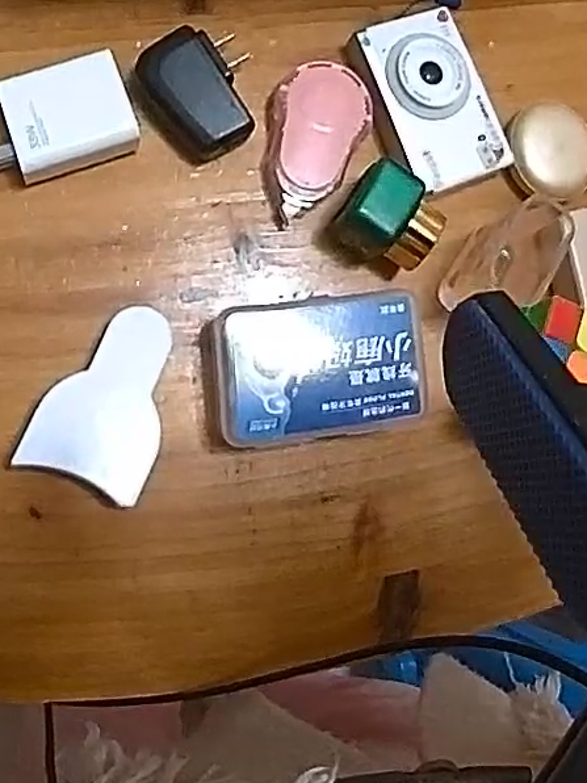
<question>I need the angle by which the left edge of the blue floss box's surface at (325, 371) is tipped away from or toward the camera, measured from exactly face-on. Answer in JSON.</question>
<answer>{"direction": "toward", "degrees": 15}</answer>
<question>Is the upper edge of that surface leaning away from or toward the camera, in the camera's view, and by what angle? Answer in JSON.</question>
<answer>{"direction": "away", "degrees": 2}</answer>
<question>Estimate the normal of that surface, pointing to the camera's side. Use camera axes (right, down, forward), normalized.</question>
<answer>[0.23, 0.00, -0.97]</answer>
